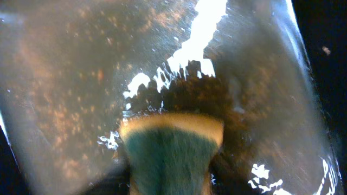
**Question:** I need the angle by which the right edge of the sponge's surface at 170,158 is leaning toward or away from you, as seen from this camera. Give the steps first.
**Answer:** Normal (right, down, forward): (-0.03, 0.02, -1.00)
Result: toward me by 3°

